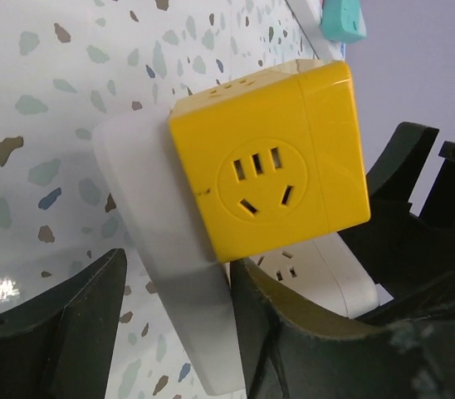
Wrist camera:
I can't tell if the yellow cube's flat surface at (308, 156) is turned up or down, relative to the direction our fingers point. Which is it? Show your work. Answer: Normal (right, down, forward): x=0.05, y=0.34, z=-0.94
Fingers: x=-0.07, y=-0.74, z=0.67
Result: up
